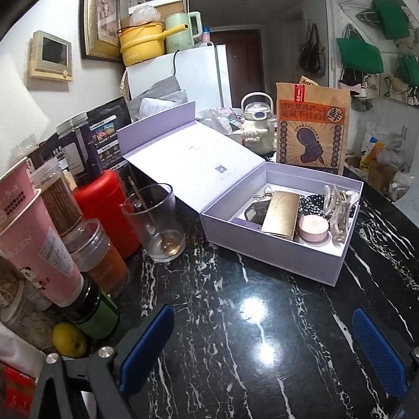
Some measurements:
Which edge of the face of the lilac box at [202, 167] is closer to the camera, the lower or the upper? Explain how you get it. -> Normal (right, down, forward): (0.14, -0.63, -0.77)
Result: lower
